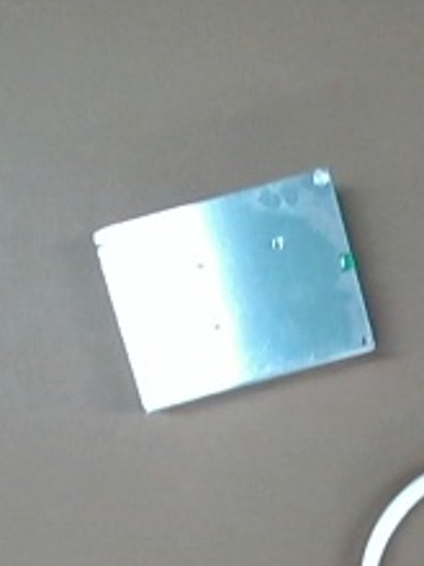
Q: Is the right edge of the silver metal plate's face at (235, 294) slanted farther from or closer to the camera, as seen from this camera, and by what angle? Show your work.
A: Normal (right, down, forward): [-0.08, -0.08, -0.99]
Result: 4 deg closer
